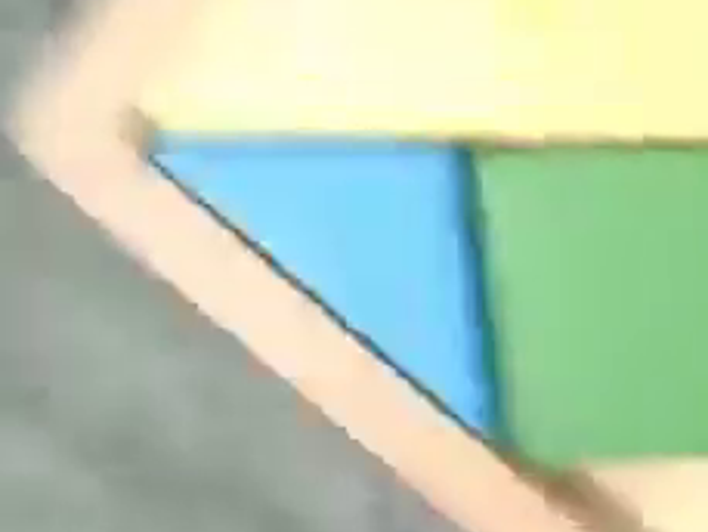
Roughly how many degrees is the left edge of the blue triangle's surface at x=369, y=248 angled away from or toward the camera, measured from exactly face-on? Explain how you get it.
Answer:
Normal (right, down, forward): x=-0.40, y=0.16, z=-0.90
Result: 23° away from the camera
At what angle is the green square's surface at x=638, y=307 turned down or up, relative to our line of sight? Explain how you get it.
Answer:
Normal (right, down, forward): x=-0.36, y=0.14, z=-0.92
Result: 9° down
